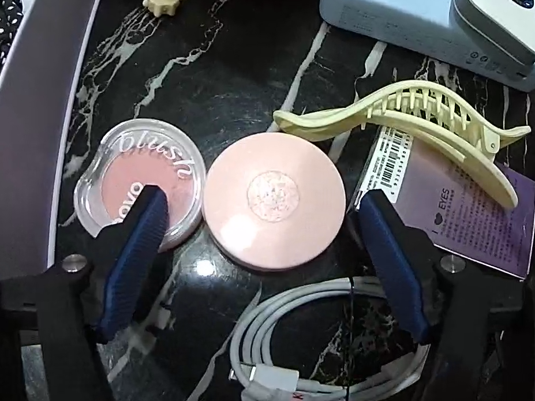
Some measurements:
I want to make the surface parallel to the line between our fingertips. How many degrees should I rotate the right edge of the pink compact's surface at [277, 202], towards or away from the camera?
Turn it towards the camera by 3 deg
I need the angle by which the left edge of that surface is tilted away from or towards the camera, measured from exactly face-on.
Towards the camera by 7 deg
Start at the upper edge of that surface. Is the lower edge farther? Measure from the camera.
No
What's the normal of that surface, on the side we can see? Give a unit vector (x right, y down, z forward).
[0.09, -0.29, -0.95]
